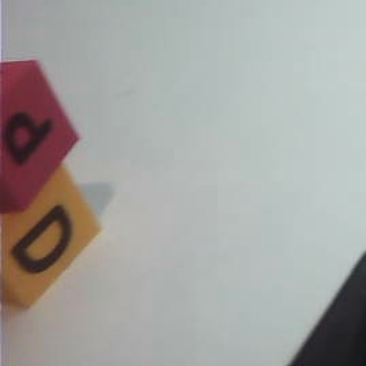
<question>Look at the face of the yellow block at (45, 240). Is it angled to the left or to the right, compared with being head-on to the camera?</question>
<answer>Right.</answer>
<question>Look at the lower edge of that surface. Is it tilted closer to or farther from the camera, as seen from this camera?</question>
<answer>Farther.</answer>
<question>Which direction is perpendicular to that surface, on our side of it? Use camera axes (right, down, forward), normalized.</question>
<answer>(0.78, 0.16, -0.61)</answer>
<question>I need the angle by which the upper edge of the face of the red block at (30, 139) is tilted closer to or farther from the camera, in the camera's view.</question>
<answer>3 degrees farther.</answer>
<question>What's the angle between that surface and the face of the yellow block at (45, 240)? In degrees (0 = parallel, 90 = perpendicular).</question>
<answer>13 degrees.</answer>
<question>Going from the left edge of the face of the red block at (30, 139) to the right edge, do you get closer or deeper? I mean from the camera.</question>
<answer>Deeper.</answer>
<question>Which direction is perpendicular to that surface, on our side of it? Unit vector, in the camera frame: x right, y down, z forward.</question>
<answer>(0.87, -0.02, -0.50)</answer>
